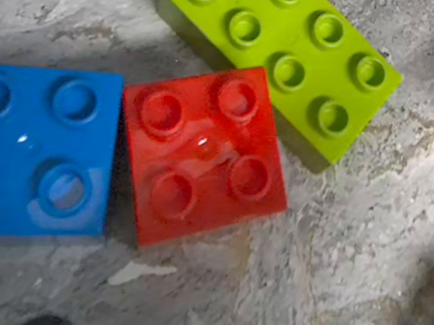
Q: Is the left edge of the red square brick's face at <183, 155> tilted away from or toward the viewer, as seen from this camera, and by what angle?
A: 7 deg toward
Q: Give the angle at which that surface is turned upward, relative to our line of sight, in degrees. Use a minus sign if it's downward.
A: 8
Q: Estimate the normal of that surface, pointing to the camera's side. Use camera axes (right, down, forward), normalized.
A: (0.17, -0.13, -0.98)
